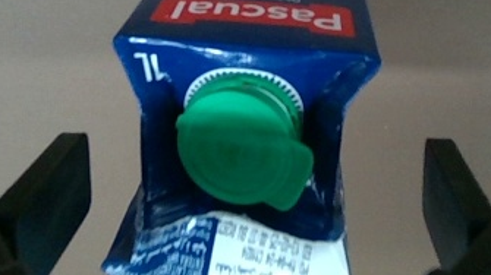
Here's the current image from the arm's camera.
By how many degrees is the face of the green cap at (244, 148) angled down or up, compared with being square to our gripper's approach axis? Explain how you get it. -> Normal (right, down, forward): [-0.19, 0.45, -0.87]
Fingers: [0.08, -0.39, 0.92]
Result: Down by 4°.
